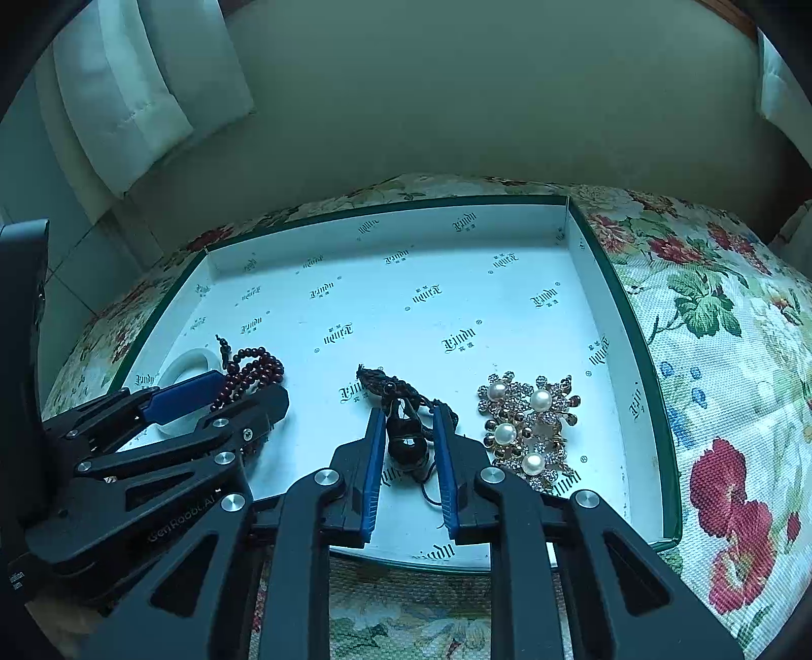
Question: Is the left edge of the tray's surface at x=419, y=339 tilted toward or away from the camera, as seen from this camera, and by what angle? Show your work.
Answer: Normal (right, down, forward): [-0.20, -0.64, -0.74]
Result: 12 deg away.

